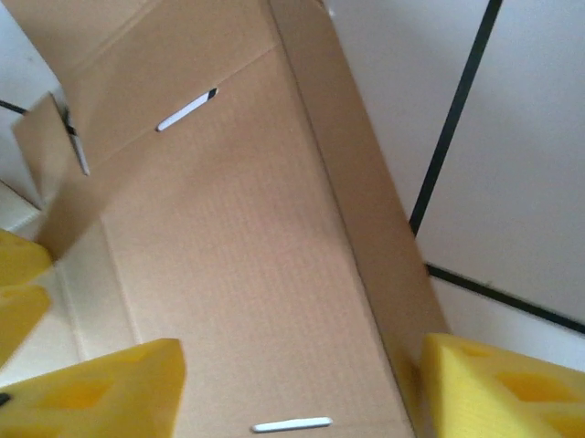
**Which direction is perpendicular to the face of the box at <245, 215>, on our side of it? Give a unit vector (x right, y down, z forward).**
(-0.43, 0.04, -0.90)

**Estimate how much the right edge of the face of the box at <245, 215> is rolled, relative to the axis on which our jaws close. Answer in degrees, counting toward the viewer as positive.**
25

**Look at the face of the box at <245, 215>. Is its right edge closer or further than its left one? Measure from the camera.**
closer

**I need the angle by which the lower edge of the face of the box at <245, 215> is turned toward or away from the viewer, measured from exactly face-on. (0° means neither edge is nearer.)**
3° away

